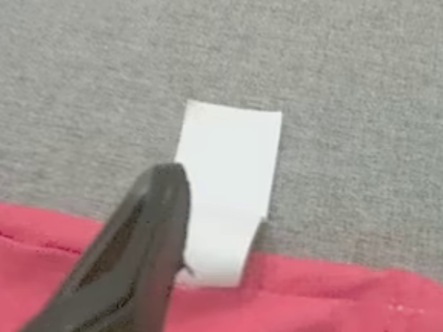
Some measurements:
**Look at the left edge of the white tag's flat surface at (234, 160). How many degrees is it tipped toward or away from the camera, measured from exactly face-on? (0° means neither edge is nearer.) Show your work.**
Normal (right, down, forward): x=-0.06, y=-0.61, z=-0.79
Result: 4 deg away from the camera

